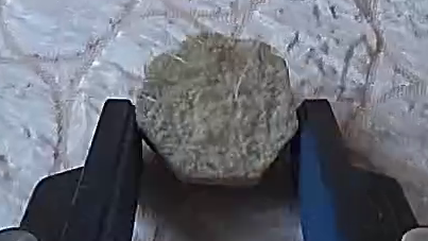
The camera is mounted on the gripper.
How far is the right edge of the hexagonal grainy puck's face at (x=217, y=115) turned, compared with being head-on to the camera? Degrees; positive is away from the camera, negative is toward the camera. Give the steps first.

Normal (right, down, forward): [-0.05, -0.22, -0.97]
Result: -2

